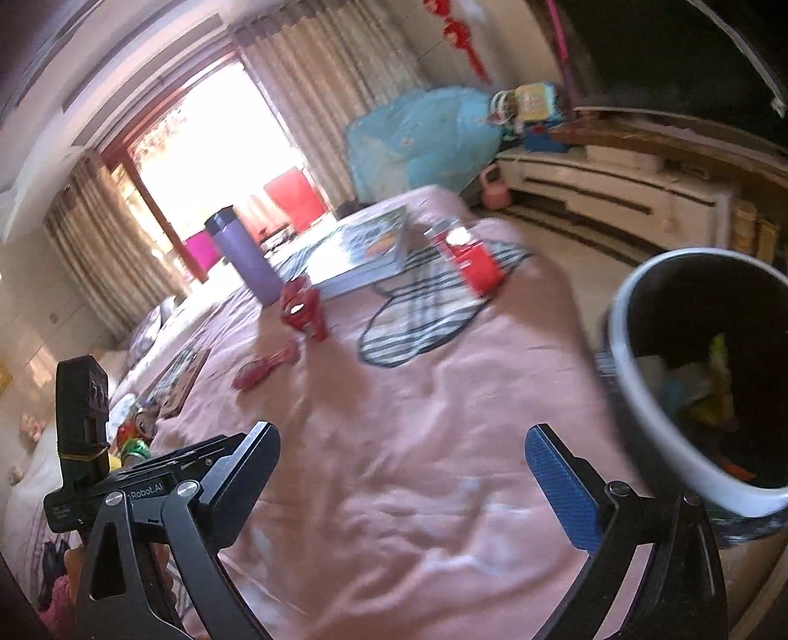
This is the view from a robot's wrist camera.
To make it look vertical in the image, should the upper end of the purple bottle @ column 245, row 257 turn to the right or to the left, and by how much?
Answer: Turn it to the right by 36 degrees.
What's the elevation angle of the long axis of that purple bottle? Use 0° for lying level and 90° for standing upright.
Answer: 89 degrees.
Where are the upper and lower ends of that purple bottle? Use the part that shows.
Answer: column 215, row 213 and column 277, row 300
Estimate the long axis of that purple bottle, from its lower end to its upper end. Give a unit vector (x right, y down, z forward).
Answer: x=-0.44, y=-0.73, z=-0.52
